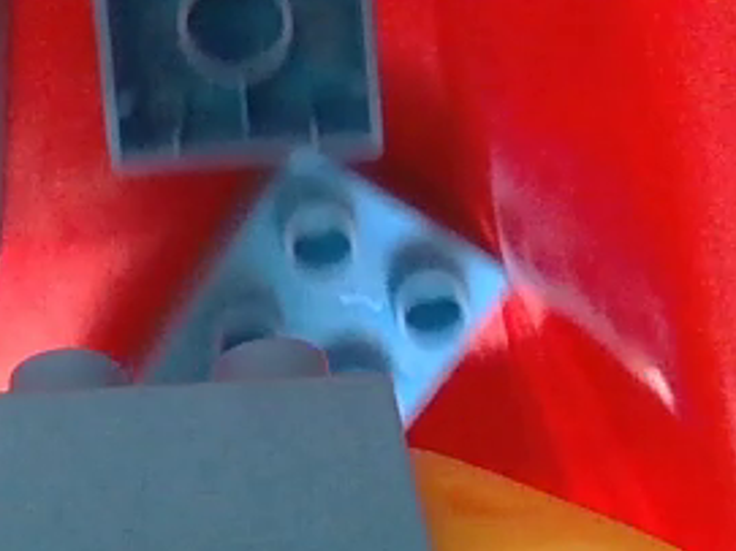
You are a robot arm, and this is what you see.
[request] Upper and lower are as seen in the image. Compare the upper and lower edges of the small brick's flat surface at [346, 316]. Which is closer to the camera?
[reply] the upper edge
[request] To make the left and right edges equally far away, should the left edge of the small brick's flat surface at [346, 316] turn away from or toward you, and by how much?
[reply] turn it 4° away from me
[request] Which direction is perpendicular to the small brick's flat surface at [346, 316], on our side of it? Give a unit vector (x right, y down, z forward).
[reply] [0.08, 0.33, -0.94]
